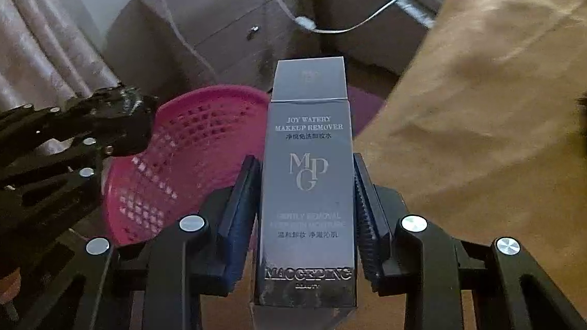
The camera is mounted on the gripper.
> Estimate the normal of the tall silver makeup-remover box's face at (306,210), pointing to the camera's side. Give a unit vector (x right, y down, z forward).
x=-0.11, y=-0.42, z=-0.90
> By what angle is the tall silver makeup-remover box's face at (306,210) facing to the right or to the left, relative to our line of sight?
5° to the left
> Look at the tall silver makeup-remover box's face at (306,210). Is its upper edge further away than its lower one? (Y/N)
Y
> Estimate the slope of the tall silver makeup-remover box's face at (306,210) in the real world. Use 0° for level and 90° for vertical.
7°
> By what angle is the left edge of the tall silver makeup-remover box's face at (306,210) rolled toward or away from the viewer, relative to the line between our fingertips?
5° away from the viewer
